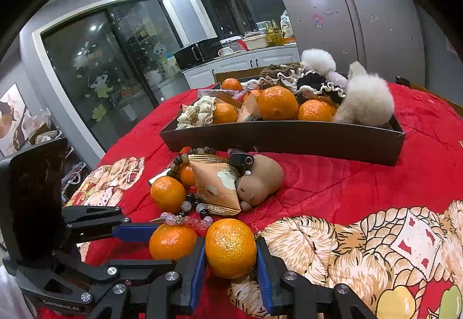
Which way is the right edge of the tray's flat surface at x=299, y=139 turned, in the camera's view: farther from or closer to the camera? closer
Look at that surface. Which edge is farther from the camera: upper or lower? lower
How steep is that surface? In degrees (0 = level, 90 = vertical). 89°
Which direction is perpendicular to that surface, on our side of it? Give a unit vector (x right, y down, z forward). [-0.40, 0.66, -0.63]
